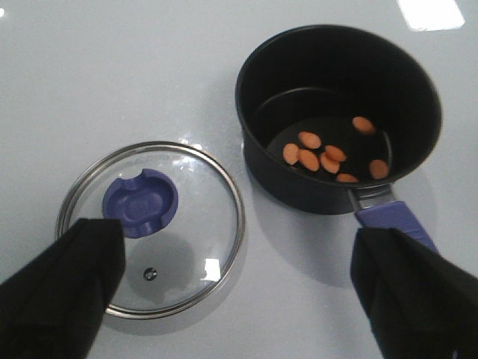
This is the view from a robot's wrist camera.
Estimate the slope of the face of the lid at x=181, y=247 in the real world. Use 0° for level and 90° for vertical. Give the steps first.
Normal (right, down, forward): x=0.00, y=-0.41, z=-0.91
Up: x=0.00, y=-0.42, z=-0.91
Result: 0 degrees

